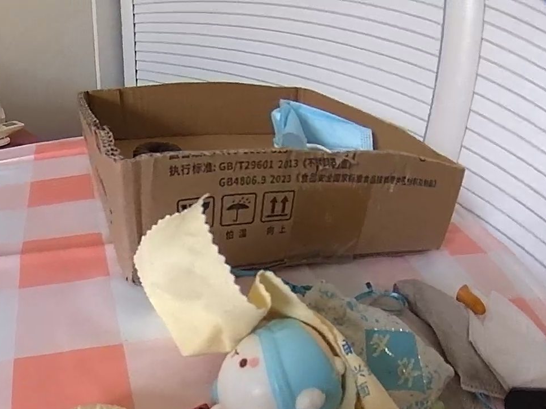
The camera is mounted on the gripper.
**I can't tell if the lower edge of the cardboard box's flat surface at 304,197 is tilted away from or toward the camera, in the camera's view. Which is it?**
Away.

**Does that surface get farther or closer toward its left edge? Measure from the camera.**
Closer.

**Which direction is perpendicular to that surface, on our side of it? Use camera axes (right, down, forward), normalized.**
[0.45, 0.45, -0.77]

